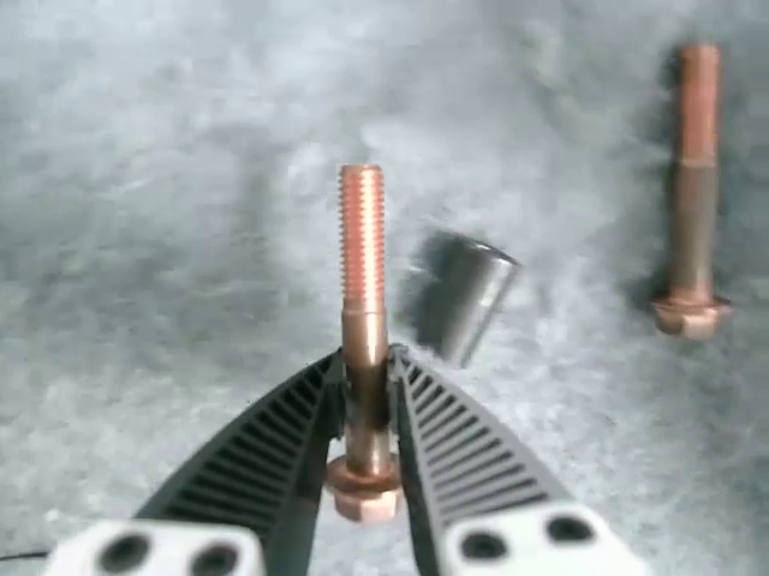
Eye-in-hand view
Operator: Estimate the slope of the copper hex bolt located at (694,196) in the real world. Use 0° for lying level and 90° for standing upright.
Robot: 2 deg
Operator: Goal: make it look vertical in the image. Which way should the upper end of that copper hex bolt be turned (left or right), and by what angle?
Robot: turn it left by 3 deg
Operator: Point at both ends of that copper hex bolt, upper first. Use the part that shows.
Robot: (701,44) and (687,338)
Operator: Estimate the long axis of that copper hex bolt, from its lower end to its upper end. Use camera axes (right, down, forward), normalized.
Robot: (-0.09, -0.97, -0.24)
